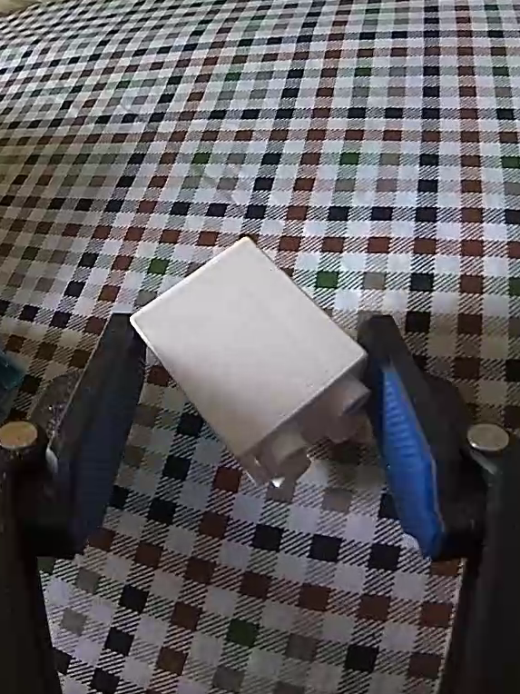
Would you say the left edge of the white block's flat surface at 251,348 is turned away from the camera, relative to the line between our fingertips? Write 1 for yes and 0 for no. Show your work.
Normal (right, down, forward): [-0.13, -0.40, -0.90]
Line between the fingertips: [1.00, 0.00, 0.03]
Result: 1

